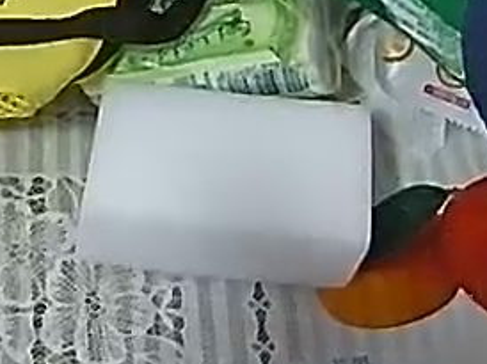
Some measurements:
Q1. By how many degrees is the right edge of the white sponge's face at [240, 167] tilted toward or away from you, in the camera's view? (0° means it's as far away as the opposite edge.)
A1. 10° away from me

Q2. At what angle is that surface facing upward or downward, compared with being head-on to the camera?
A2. 24° upward

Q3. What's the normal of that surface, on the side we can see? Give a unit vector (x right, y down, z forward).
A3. [0.16, -0.39, -0.91]

